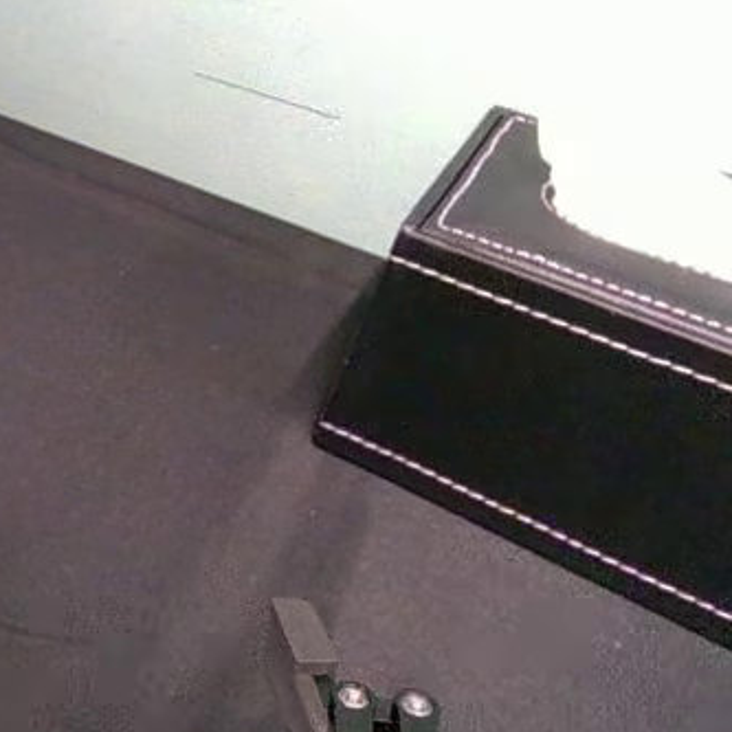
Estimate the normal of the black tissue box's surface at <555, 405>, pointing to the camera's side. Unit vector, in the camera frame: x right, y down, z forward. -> x=-0.31, y=0.53, z=-0.79
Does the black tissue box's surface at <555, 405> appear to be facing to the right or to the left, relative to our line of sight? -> left
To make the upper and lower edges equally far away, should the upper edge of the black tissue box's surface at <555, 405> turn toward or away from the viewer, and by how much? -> turn it away from the viewer by 34°
